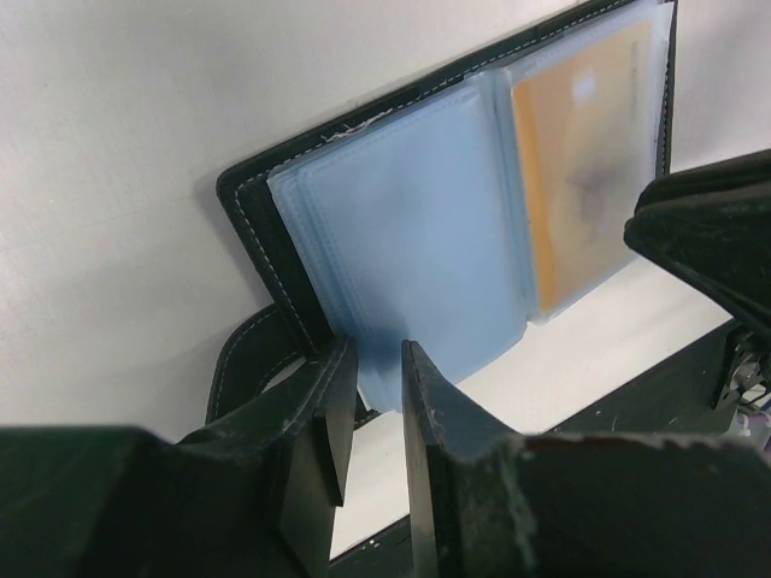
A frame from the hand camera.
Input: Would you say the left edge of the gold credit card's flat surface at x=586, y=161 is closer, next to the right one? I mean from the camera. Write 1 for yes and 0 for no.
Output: 1
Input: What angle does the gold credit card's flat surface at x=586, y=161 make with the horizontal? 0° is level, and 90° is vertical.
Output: 3°
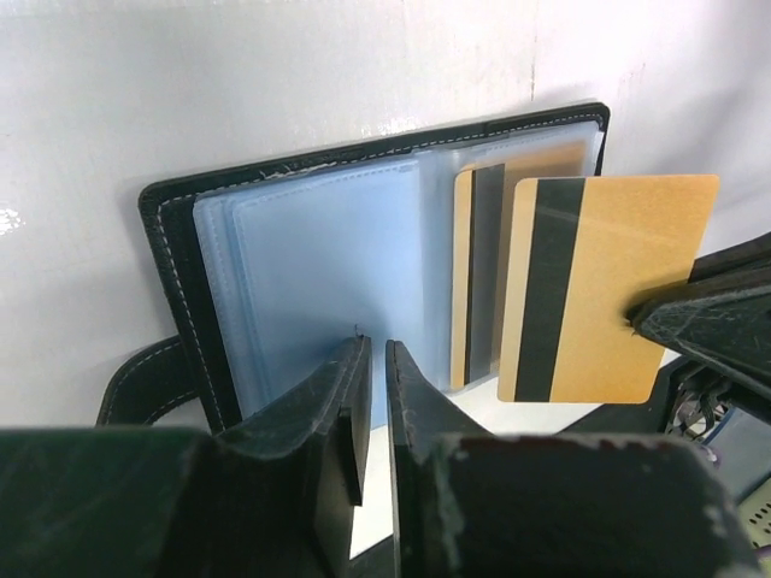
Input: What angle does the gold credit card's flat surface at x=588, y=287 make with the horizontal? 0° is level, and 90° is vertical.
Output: 33°
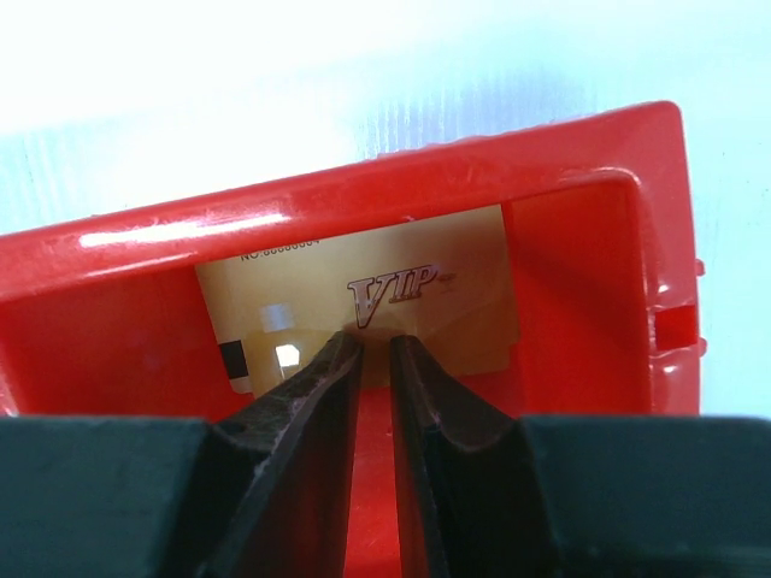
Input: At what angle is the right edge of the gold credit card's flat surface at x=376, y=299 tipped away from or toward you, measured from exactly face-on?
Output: 0°
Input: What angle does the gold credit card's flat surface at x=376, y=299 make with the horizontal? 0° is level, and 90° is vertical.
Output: 5°
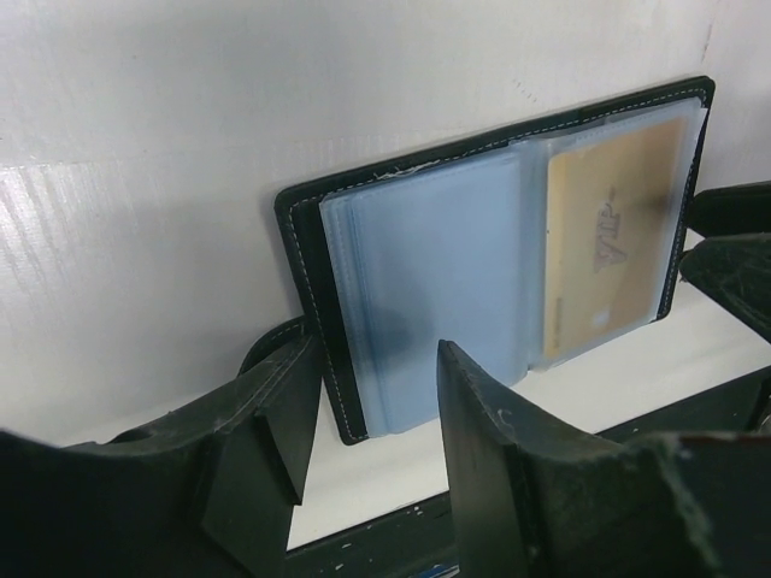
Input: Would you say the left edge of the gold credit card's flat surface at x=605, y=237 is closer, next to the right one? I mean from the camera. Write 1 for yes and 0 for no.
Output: 1
